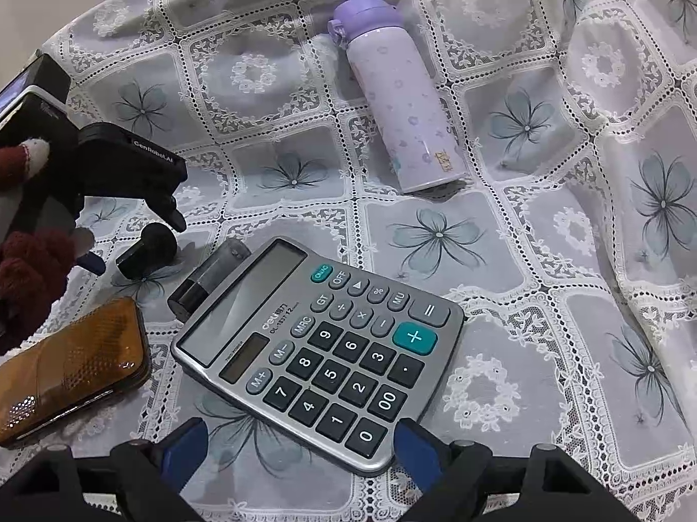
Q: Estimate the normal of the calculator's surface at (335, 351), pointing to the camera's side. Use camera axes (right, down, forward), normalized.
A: [-0.08, -0.74, -0.67]
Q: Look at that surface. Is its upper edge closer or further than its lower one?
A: Further
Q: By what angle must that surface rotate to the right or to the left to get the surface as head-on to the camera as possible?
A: Turn it to the right by 7°
